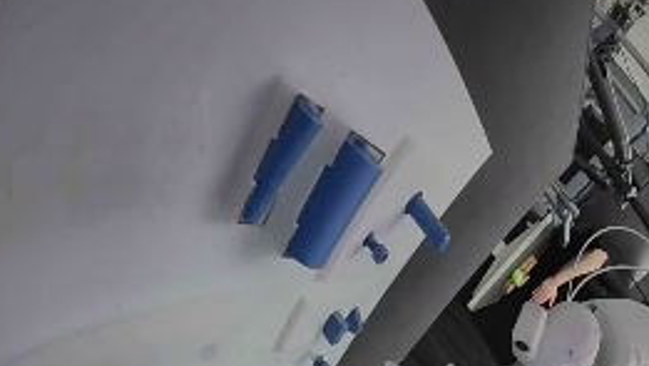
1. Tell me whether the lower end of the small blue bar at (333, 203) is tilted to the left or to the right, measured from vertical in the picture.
left
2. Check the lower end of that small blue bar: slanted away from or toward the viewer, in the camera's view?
away
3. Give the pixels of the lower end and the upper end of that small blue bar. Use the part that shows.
(299, 264) and (371, 143)
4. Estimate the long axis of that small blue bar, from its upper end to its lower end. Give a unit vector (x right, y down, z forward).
[-0.55, 0.79, 0.27]
